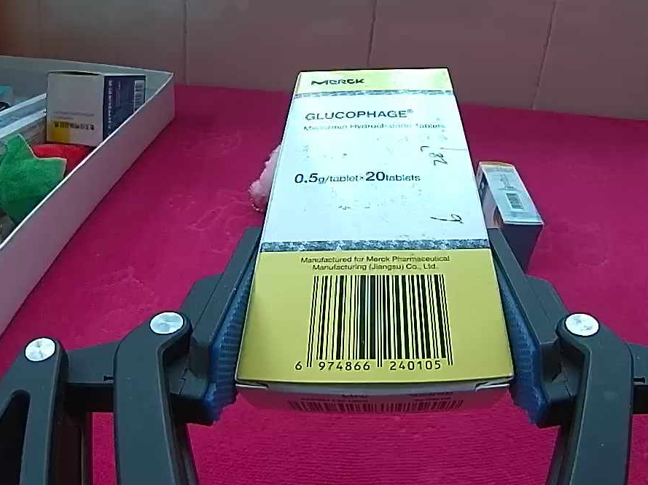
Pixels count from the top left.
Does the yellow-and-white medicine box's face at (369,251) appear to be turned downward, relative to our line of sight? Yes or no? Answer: No.
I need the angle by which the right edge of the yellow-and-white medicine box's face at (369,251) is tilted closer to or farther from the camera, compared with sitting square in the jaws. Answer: Closer by 2 degrees.
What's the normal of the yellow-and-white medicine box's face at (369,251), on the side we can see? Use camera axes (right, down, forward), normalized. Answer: x=-0.11, y=-0.57, z=-0.81
